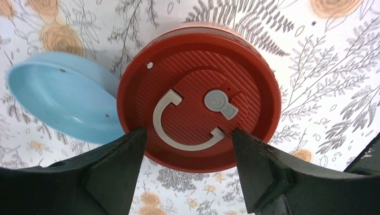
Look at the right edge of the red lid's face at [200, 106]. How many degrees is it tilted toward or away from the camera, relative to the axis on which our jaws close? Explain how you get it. Normal (right, down, forward): x=-0.04, y=0.50, z=-0.86
Line between the fingertips: x=1.00, y=0.00, z=0.00
Result: toward by 2 degrees
